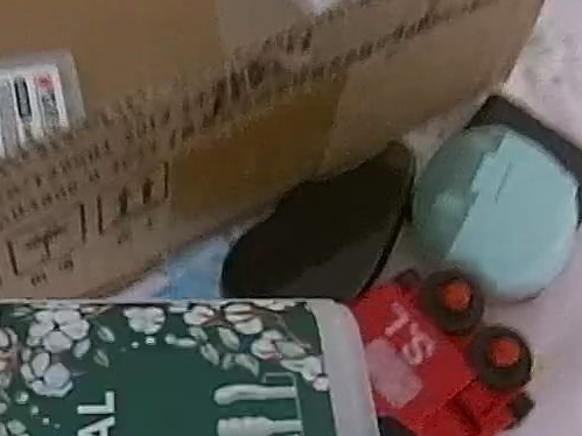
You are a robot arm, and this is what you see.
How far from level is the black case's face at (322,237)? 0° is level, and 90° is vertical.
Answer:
2°
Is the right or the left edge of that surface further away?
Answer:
the right edge
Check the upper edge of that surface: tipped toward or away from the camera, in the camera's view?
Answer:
away from the camera
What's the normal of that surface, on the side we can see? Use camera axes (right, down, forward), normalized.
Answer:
x=0.20, y=-0.54, z=-0.82
